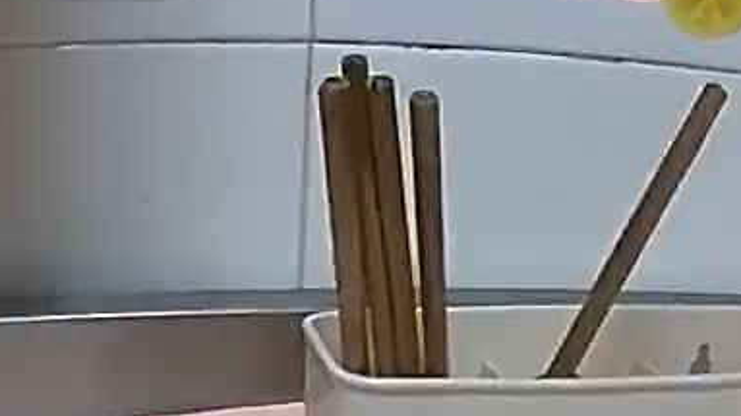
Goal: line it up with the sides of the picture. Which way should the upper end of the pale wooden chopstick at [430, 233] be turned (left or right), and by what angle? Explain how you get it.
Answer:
Ends: upper [422, 89]; lower [436, 378]
Result: Turn it 3° right.
